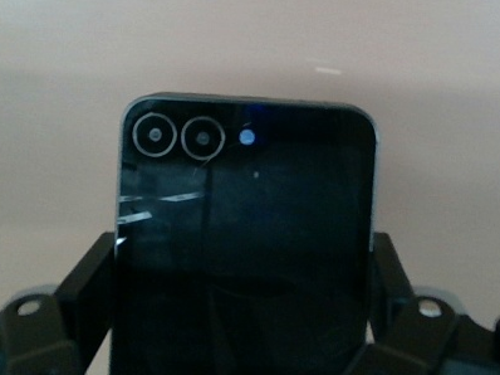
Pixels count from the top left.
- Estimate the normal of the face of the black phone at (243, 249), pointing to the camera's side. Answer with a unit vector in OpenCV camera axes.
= x=-0.03, y=0.23, z=-0.97
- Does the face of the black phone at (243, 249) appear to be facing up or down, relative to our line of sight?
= Down
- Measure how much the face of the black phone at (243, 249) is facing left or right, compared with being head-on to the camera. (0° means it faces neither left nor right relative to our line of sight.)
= 2 degrees left
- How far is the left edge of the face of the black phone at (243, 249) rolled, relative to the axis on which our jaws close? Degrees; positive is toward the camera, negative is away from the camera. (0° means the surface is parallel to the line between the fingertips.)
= 1
